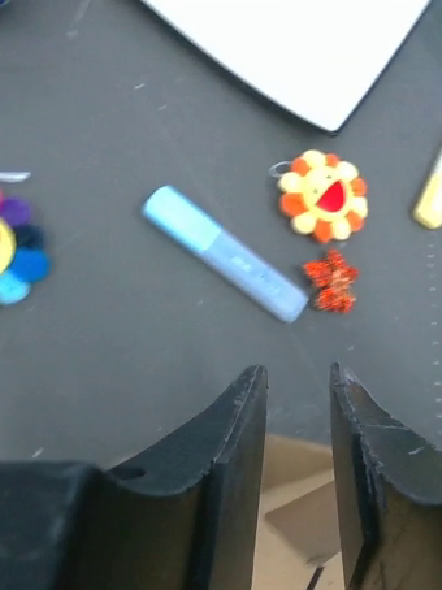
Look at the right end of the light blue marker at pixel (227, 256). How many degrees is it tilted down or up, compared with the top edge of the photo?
37° down.

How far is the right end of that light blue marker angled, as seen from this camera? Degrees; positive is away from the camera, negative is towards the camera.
2

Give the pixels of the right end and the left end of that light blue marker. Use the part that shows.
(301, 312) and (149, 196)

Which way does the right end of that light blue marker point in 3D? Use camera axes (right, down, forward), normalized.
x=0.80, y=0.60, z=0.07

